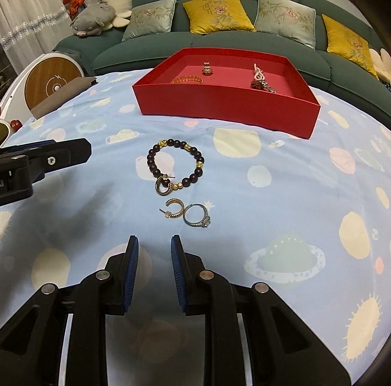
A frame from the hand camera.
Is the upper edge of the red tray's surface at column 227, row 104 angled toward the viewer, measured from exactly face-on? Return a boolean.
true
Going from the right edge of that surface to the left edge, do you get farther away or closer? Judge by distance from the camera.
farther away
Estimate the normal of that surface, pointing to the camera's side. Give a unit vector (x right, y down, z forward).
x=-0.29, y=0.82, z=-0.50
